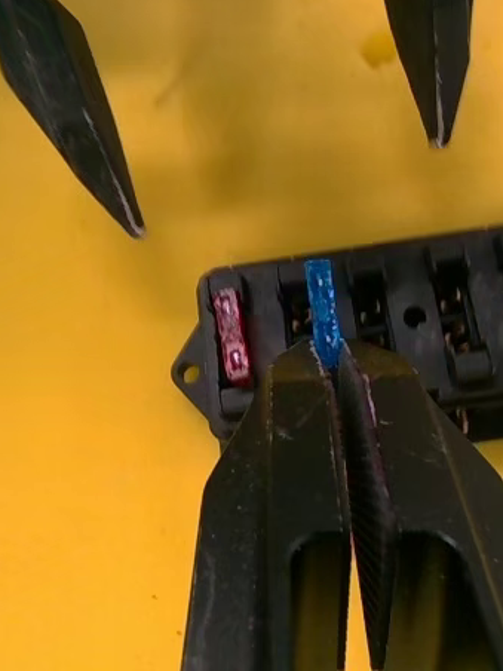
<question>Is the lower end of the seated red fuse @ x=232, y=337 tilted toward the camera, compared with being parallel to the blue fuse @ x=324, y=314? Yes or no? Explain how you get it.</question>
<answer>Ends: lower x=240, y=388; upper x=224, y=287
Axis, upper to lower (right, down, forward): x=0.17, y=0.96, z=-0.23
Other ends: lower x=332, y=370; upper x=315, y=258
Other axis, upper to lower: x=0.04, y=0.81, z=-0.58
Result: no</answer>
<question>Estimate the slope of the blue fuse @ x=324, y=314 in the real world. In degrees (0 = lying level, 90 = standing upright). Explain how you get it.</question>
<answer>Ends: lower x=332, y=370; upper x=315, y=258
Axis, upper to lower (right, down, forward): x=0.04, y=0.81, z=-0.58
Up: x=-0.10, y=-0.26, z=-0.96
Result: 20°</answer>
